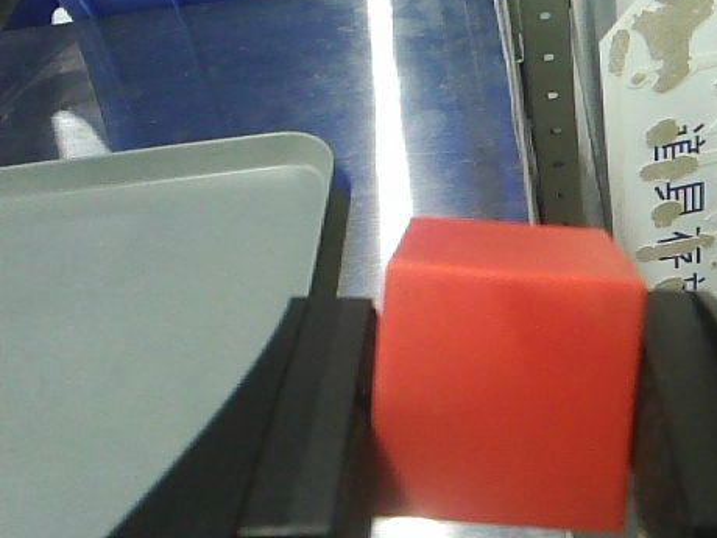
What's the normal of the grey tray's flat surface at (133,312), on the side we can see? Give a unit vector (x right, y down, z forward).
x=-0.22, y=-0.60, z=-0.77
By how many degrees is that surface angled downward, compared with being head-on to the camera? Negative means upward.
-39
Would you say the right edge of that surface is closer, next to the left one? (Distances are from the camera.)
yes
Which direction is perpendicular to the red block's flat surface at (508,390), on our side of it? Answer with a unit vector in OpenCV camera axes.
x=-0.15, y=0.28, z=-0.95
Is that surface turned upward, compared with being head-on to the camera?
no
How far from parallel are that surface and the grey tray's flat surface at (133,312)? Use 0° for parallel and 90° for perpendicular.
54°
